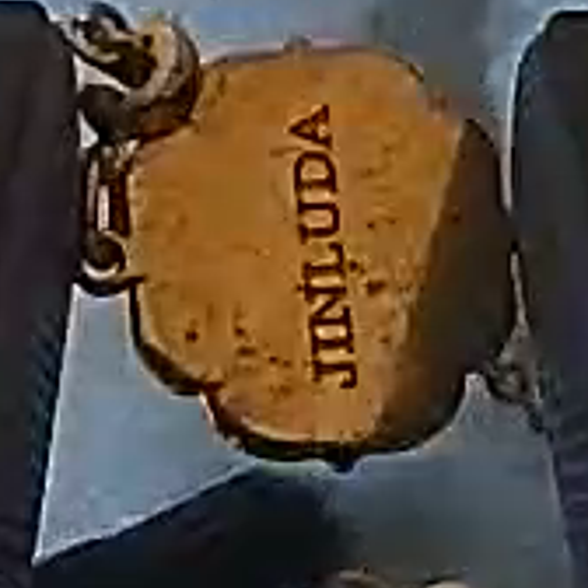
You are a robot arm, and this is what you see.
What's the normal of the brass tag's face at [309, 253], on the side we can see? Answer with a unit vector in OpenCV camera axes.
(-0.07, -0.33, -0.94)

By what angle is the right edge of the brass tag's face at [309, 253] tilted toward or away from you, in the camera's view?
toward by 4°

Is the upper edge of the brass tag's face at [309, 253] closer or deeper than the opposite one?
deeper

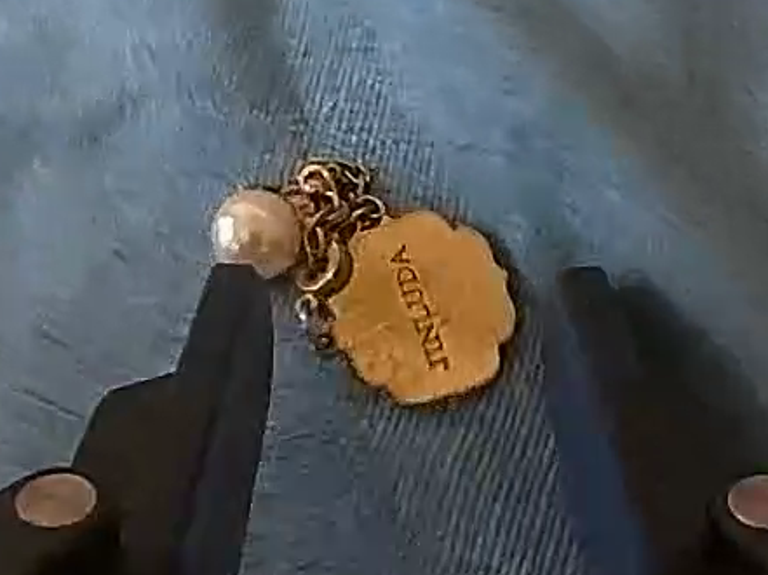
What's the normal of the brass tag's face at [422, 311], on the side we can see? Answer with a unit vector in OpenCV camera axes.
(-0.30, -0.29, -0.91)

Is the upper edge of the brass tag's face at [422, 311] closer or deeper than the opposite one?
deeper

